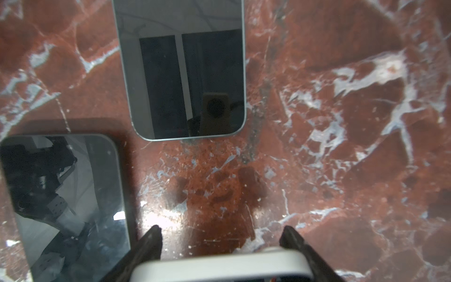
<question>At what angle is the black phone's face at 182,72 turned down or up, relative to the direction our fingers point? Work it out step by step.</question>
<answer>Normal (right, down, forward): x=0.07, y=0.17, z=-0.98
Fingers: x=-0.04, y=-0.44, z=0.89
Result: 17° up.</answer>
